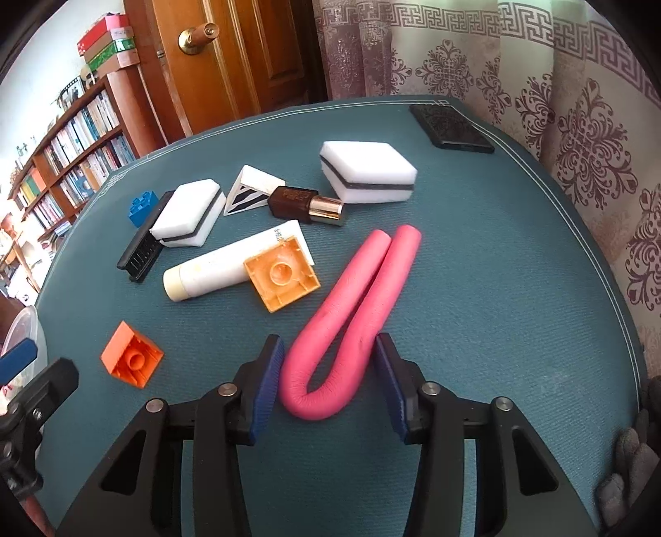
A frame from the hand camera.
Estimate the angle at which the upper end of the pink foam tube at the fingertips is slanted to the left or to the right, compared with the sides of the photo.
right by 31°
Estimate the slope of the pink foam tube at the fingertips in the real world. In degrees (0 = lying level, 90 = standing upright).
5°
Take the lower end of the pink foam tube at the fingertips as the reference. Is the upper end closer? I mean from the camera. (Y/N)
N
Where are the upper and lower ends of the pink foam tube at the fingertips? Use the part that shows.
(406, 223) and (291, 413)
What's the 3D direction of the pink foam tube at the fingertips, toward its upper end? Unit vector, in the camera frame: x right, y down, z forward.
x=0.52, y=-0.76, z=0.39
